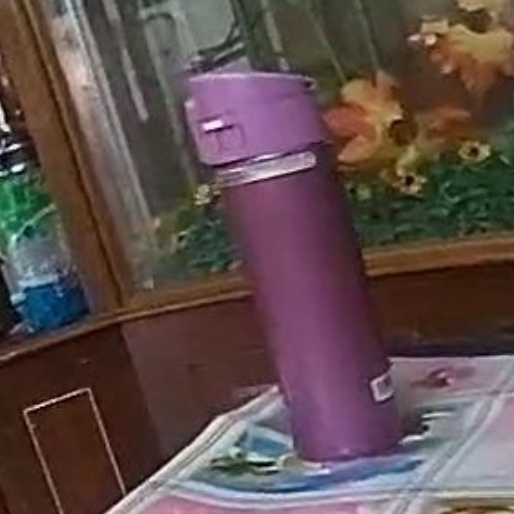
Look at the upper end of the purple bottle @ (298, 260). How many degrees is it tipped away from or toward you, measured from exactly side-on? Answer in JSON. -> {"direction": "toward", "degrees": 8}
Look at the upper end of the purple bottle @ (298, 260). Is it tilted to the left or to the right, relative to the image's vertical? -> left
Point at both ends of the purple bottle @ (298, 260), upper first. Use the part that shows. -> (233, 65) and (357, 460)
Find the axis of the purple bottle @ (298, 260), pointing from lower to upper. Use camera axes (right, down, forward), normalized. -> [-0.29, -0.95, -0.11]
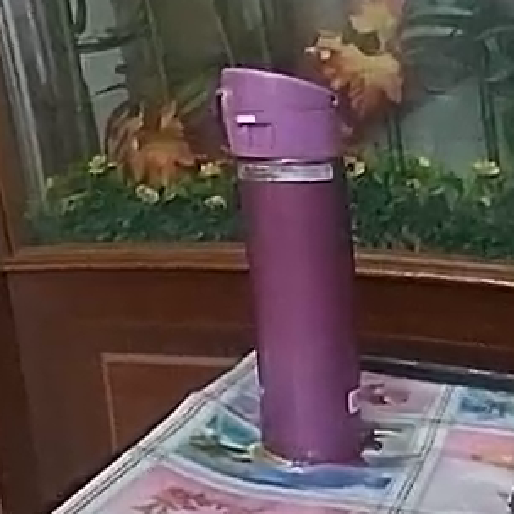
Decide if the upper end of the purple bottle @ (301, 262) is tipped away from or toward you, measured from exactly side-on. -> toward
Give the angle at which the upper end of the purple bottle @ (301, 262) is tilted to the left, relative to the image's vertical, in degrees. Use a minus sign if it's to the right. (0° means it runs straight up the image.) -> 5
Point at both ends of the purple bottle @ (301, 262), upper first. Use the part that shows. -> (275, 66) and (312, 461)
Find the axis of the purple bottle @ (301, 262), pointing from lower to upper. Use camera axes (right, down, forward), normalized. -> [-0.06, -0.99, -0.16]
